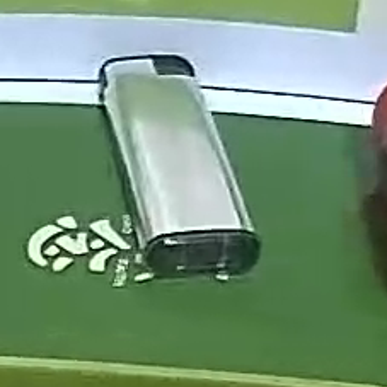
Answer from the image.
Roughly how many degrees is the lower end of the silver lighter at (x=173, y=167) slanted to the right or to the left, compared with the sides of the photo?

To the right by 16 degrees.

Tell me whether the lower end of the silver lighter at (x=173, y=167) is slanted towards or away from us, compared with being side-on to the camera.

Towards us.

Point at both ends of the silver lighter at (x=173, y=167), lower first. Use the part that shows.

(x=207, y=283) and (x=139, y=52)

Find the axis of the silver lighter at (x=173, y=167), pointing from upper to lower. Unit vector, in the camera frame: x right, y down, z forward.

(0.17, 0.58, -0.80)

